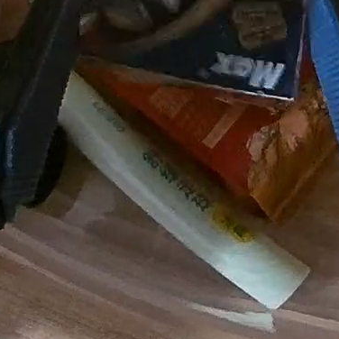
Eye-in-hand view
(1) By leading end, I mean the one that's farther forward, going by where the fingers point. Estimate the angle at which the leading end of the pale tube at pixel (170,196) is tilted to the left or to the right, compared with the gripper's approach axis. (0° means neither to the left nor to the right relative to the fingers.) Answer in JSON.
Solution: {"direction": "left", "degrees": 51}
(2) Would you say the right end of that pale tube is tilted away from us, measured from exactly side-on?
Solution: no
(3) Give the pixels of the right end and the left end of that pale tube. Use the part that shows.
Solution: (294,292) and (55,89)
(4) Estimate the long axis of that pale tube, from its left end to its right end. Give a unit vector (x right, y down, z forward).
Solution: x=0.72, y=0.66, z=-0.20
